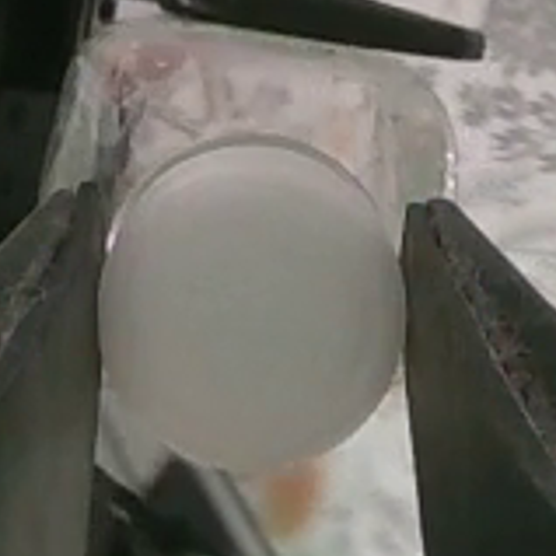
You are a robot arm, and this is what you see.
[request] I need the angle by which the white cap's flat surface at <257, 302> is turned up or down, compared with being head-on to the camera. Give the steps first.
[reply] Normal (right, down, forward): x=0.08, y=0.33, z=-0.94
Result: Down by 20 deg
